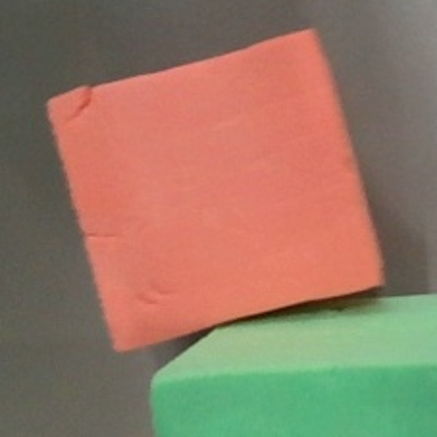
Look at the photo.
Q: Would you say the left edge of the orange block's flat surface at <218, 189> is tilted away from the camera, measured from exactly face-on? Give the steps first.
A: Normal (right, down, forward): [-0.18, 0.00, -0.98]
Result: yes
